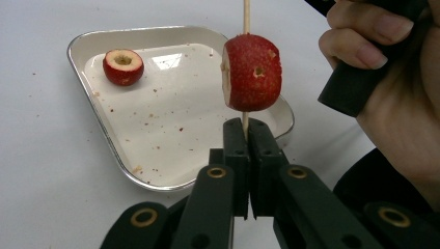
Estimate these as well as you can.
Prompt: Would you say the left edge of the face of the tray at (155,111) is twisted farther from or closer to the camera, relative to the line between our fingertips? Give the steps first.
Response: Normal (right, down, forward): (0.31, -0.60, -0.74)
Line between the fingertips: (1.00, 0.01, 0.00)
Result: closer

